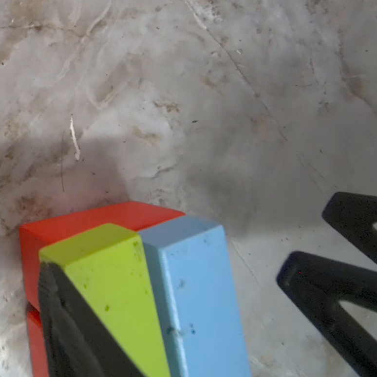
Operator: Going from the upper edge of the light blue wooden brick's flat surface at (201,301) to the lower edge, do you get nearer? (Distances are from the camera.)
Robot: no
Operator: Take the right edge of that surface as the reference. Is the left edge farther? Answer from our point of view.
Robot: no
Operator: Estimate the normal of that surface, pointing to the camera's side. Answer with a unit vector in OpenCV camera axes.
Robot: (0.77, 0.09, -0.64)
